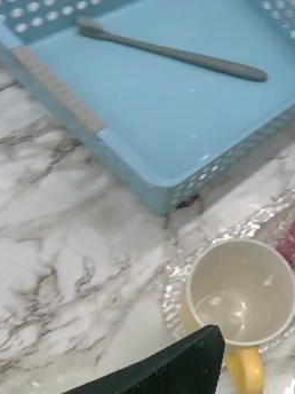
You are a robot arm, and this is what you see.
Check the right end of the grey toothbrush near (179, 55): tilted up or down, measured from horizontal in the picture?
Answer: down
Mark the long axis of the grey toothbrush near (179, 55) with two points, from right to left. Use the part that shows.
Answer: (267, 77) and (77, 28)
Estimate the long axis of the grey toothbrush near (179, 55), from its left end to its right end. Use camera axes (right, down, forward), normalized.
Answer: (0.99, 0.10, -0.02)
